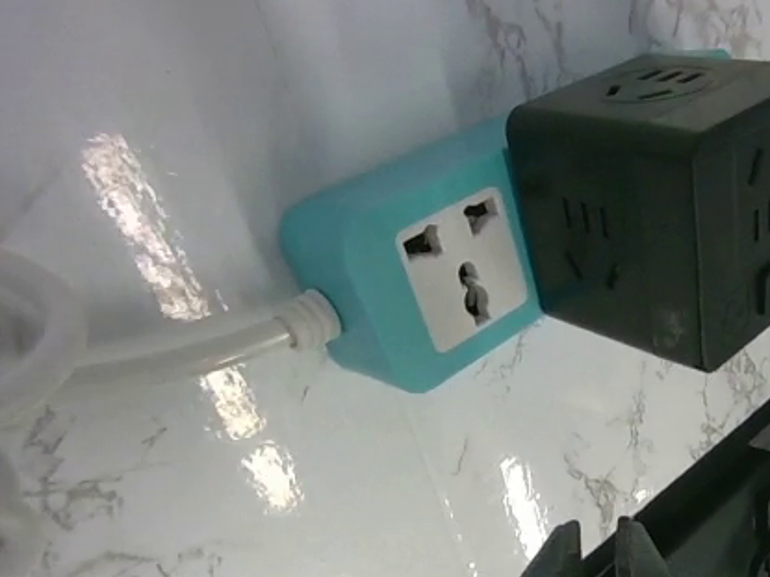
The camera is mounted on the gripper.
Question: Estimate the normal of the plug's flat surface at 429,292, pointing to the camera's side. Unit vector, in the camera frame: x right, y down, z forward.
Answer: (0.51, 0.13, -0.85)

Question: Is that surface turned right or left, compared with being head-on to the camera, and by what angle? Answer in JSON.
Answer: {"direction": "right", "degrees": 34}

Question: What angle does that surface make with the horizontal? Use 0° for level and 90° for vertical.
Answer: 1°

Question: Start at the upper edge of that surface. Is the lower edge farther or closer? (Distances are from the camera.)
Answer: farther

